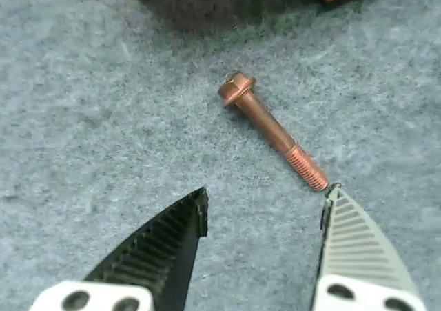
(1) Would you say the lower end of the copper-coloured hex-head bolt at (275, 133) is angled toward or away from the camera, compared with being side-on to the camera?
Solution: away
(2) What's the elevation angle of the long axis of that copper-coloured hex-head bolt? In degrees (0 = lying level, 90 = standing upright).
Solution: 6 deg
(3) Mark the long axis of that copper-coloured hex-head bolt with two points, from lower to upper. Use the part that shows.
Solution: (325, 188) and (227, 81)
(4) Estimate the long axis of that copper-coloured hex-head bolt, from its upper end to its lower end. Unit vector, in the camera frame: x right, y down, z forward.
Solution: x=0.68, y=0.69, z=0.25
